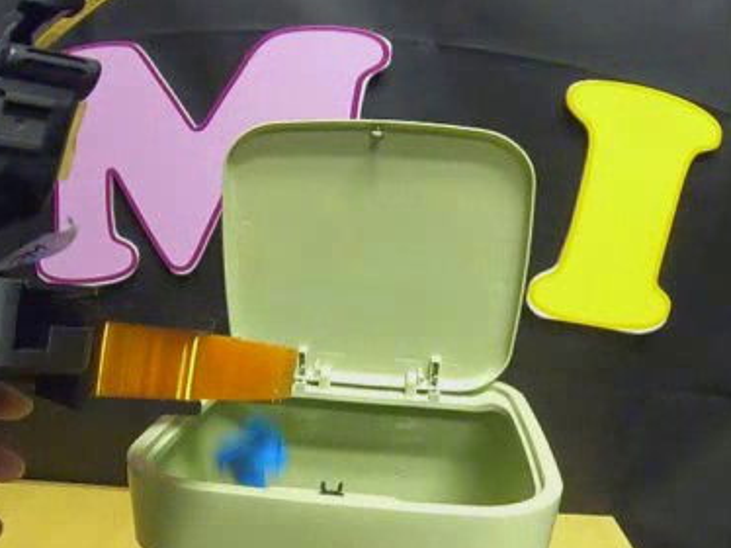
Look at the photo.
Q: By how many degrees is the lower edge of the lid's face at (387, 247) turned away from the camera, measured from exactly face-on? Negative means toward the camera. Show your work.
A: Normal (right, down, forward): (-0.17, 0.20, -0.97)
Result: 9
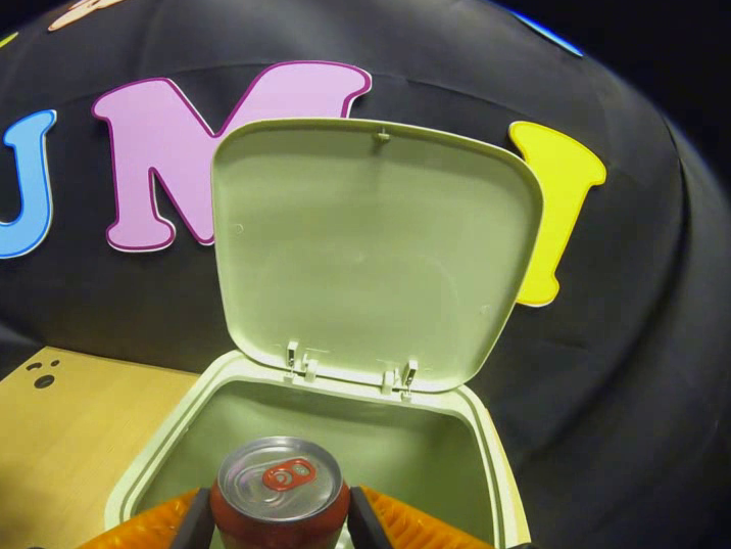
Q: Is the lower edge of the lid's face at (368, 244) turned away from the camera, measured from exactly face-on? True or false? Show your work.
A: Normal (right, down, forward): (-0.10, 0.38, -0.92)
Result: True
